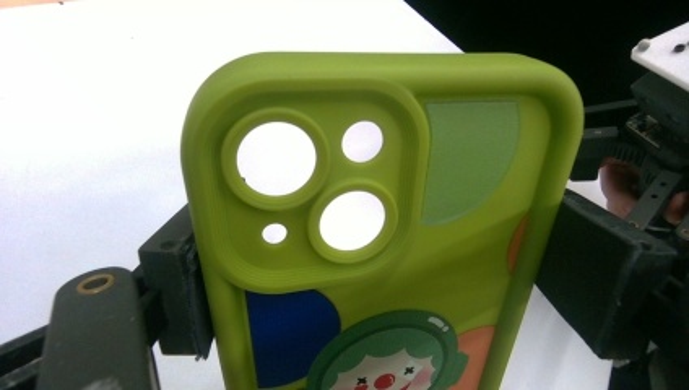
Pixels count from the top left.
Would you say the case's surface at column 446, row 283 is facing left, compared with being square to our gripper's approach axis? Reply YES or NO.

NO

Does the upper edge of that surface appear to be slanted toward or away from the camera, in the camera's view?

toward the camera

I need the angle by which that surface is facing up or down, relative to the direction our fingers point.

7° down

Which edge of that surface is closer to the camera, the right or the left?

the left edge

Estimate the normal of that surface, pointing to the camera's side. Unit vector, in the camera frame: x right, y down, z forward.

(0.23, 0.40, -0.89)

